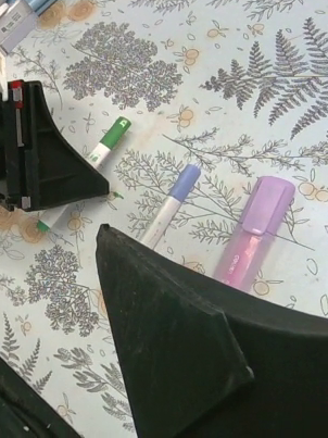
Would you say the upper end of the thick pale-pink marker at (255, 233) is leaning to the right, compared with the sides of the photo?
yes
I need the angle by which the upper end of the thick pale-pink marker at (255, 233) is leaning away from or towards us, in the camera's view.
5° away from us
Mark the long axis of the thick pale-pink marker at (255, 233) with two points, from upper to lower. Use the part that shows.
(281, 178) and (229, 285)
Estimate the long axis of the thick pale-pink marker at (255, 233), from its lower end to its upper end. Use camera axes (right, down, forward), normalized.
x=0.41, y=-0.91, z=0.05
